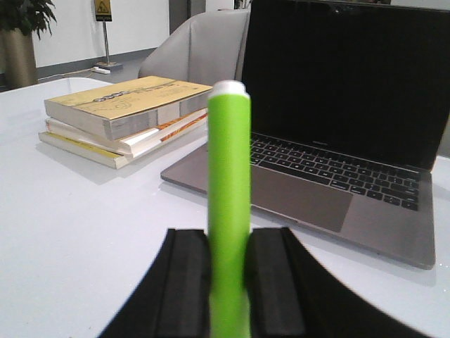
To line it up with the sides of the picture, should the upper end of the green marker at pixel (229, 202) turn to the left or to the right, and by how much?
turn it left by 1°
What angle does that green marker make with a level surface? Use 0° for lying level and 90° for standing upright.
61°
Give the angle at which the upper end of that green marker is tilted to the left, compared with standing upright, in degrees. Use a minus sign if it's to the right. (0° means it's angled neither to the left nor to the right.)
2
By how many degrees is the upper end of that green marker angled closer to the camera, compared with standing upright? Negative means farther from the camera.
-29
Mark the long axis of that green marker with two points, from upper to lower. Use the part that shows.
(232, 80) and (226, 337)
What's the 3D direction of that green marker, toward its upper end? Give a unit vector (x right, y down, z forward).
(0.02, -1.00, -0.01)
